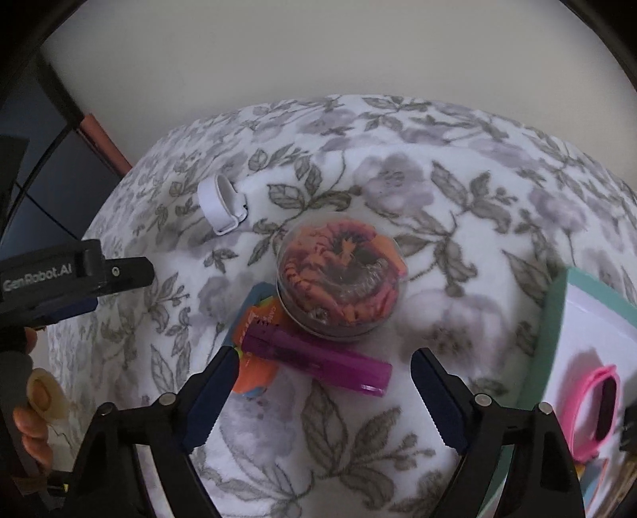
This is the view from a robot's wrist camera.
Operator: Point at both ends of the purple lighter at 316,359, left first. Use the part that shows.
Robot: 246,332 and 388,382
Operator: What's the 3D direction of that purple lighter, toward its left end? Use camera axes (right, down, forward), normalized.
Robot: (-0.94, -0.32, 0.12)
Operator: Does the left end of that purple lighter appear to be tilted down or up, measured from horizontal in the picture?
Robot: up
